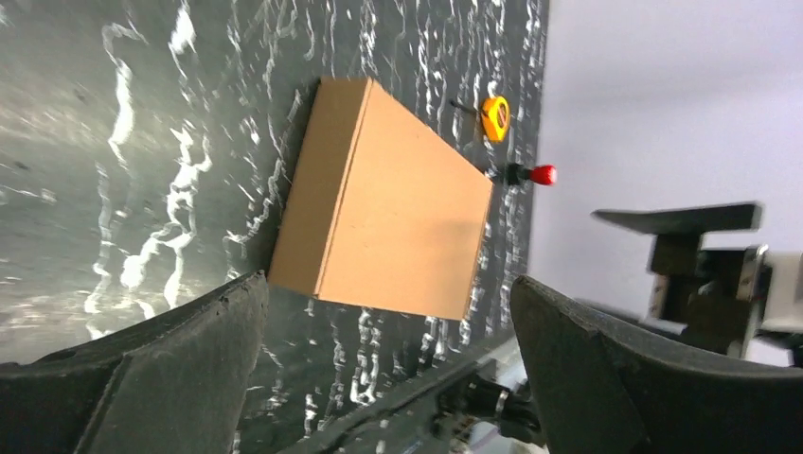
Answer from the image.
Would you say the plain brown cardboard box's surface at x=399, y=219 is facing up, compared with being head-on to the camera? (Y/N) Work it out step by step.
Normal (right, down, forward): (0.80, 0.10, -0.59)
Result: N
